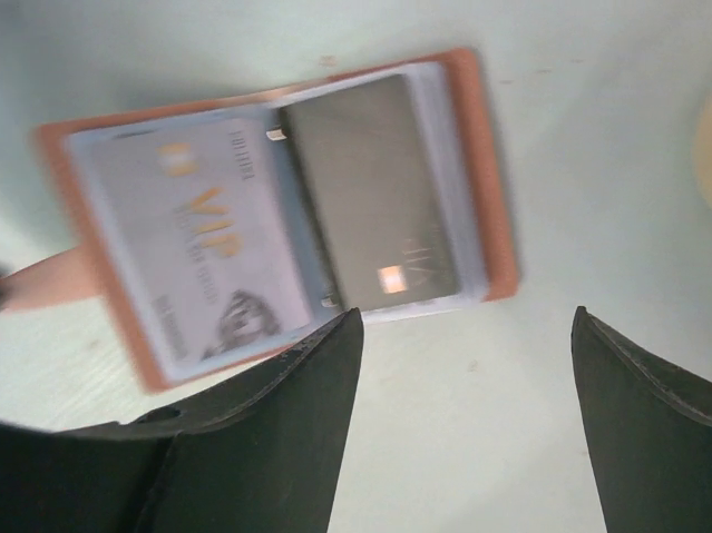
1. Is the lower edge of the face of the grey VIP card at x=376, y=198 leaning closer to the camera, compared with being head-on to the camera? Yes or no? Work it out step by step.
Normal (right, down, forward): (-0.30, 0.29, -0.91)
Result: No.
